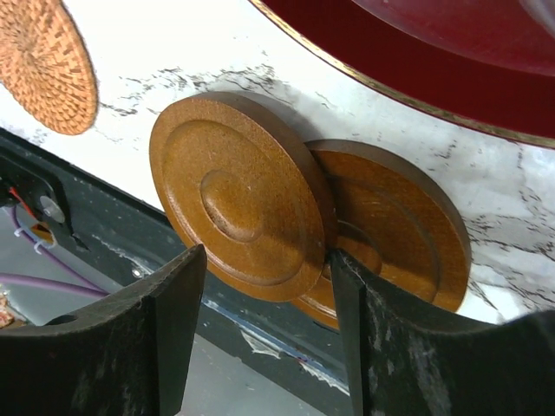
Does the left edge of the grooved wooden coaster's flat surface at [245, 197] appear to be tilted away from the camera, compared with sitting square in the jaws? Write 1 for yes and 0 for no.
1
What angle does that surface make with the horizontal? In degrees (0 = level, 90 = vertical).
5°
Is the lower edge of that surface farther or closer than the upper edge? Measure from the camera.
Farther
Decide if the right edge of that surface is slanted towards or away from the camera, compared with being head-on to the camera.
Towards
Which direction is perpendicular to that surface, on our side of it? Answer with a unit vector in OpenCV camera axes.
x=-0.56, y=0.47, z=-0.68
